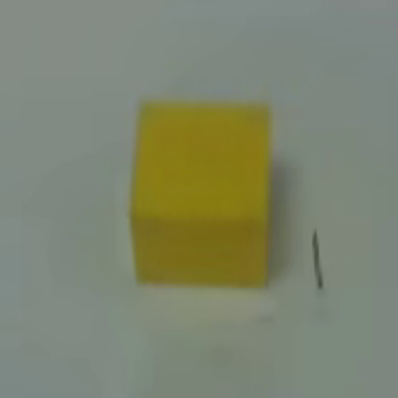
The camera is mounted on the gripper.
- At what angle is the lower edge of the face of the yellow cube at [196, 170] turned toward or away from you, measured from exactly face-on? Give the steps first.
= Normal (right, down, forward): [0.01, -0.53, -0.85]
Result: toward me by 33 deg
